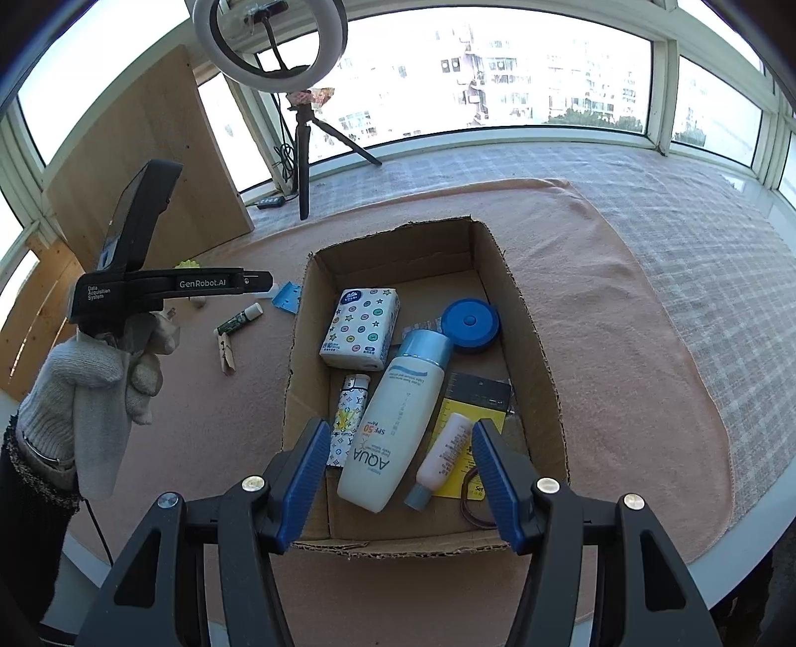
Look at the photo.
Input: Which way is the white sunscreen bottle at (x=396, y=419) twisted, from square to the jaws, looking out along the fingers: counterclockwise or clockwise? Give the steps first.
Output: Ends: upper (x=432, y=330); lower (x=359, y=506)
Axis, lower to upper (right, down, forward): [0.37, -0.77, 0.52]
Fingers: [0.00, -0.19, 0.98]
Result: CW.
